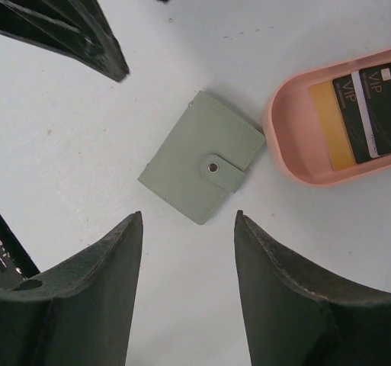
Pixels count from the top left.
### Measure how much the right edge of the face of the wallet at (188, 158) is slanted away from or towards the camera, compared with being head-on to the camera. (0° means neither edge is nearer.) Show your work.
Normal (right, down, forward): x=-0.07, y=0.06, z=-1.00
Result: towards by 5 degrees

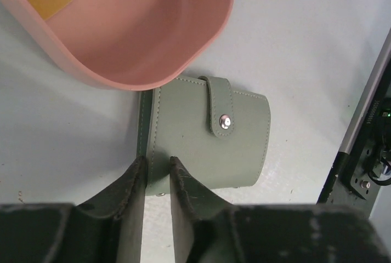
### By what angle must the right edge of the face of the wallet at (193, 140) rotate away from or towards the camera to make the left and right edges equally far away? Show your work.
Normal (right, down, forward): x=0.60, y=0.13, z=-0.79
Result: turn it towards the camera by 37 degrees

